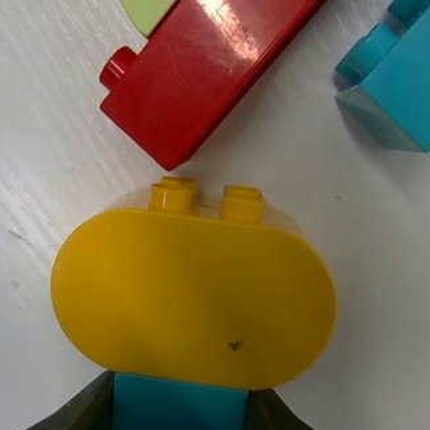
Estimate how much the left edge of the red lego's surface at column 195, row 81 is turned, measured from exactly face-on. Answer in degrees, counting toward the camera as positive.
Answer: -6
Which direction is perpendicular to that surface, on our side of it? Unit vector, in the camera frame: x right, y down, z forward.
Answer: [-0.08, 0.18, -0.98]
